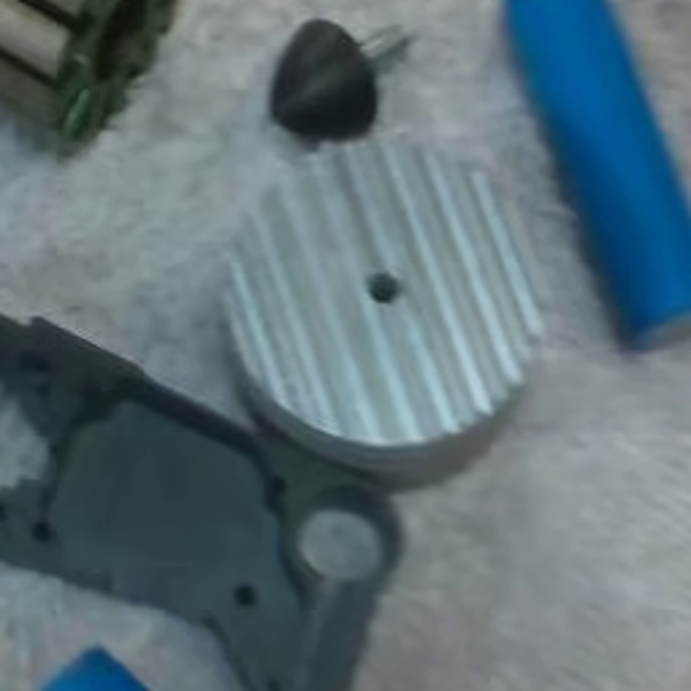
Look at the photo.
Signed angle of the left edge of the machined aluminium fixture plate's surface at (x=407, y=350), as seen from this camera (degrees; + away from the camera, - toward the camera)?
1
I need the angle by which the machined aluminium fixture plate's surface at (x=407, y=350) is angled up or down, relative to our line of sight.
Up by 20°
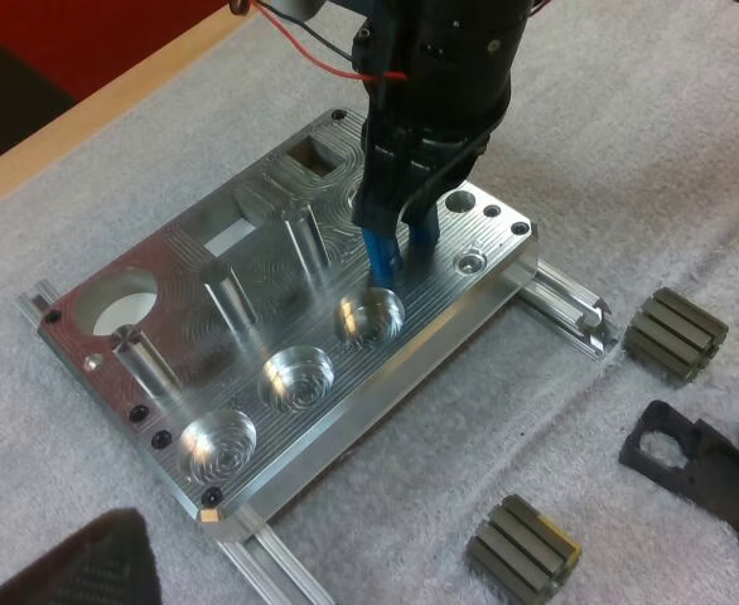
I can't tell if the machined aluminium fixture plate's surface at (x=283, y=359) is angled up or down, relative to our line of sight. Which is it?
Up
